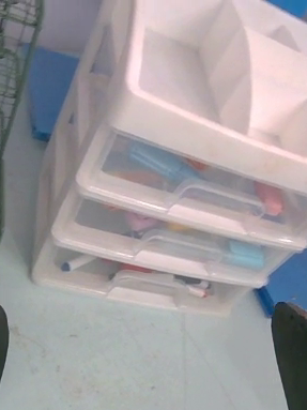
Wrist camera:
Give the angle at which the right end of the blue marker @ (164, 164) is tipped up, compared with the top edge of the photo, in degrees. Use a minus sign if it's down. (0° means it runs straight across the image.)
-25

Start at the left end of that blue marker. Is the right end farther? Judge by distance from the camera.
yep

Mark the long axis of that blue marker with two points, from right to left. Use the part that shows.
(198, 179) and (129, 148)

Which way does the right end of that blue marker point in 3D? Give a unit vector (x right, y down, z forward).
x=0.87, y=0.36, z=0.33

